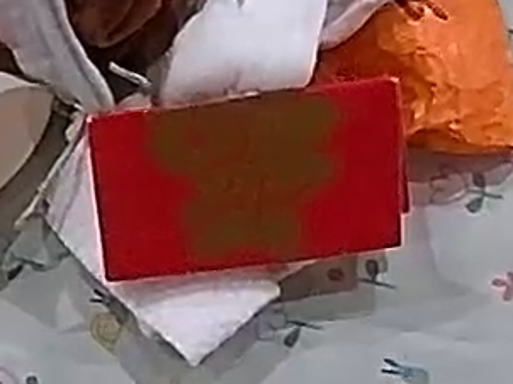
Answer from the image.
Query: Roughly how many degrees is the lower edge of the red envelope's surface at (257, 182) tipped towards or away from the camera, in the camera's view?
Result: away by 21°
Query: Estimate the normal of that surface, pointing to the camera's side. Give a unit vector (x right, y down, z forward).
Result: [0.04, 0.37, -0.93]
